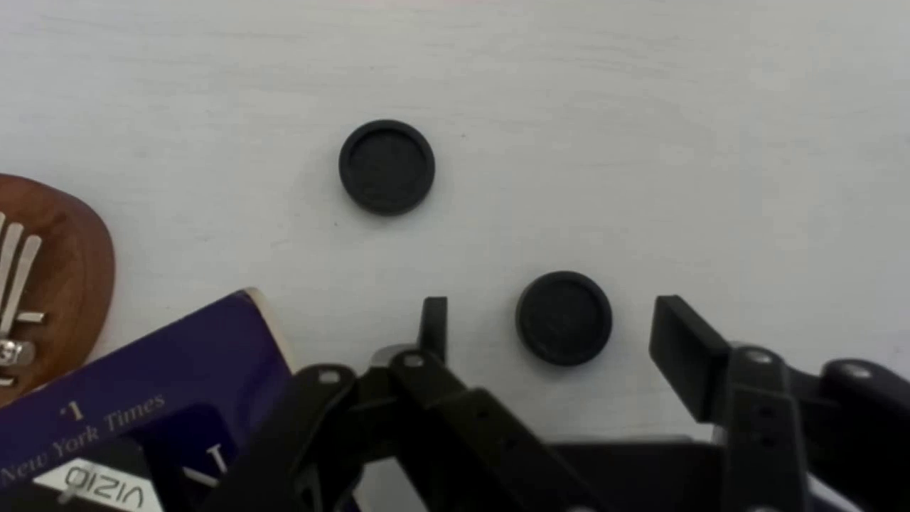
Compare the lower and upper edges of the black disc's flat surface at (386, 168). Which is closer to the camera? Lower.
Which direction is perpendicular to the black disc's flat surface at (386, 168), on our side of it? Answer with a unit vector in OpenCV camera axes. (0.11, -0.14, -0.98)
